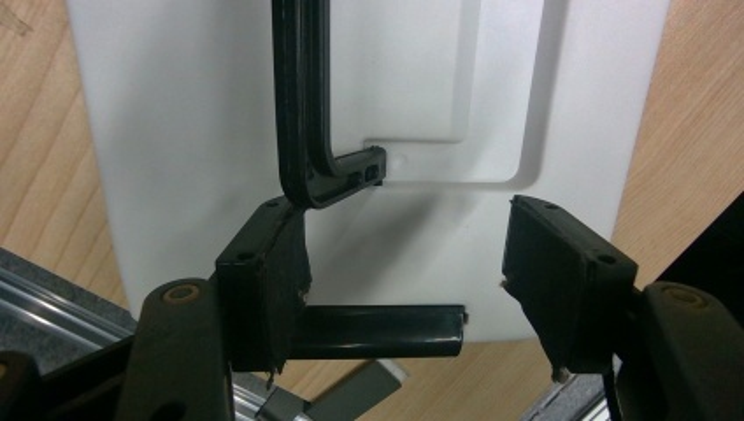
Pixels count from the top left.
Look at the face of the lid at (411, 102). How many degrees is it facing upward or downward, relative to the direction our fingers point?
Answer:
up by 1°
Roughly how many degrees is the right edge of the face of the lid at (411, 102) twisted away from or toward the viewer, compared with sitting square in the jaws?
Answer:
away by 2°
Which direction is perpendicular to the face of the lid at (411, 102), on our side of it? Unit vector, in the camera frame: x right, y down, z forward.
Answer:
(0.03, 0.29, -0.96)
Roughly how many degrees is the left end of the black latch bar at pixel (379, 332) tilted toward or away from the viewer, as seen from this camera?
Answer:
toward by 2°
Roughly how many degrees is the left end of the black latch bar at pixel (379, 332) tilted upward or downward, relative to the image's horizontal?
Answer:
down by 1°
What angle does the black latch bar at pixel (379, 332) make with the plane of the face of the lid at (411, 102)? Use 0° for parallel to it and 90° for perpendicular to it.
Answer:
0°
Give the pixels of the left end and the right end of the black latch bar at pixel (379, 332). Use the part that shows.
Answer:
(292, 333) and (466, 331)
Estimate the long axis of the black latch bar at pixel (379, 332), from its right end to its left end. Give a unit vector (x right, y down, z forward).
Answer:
(-1.00, 0.00, -0.02)
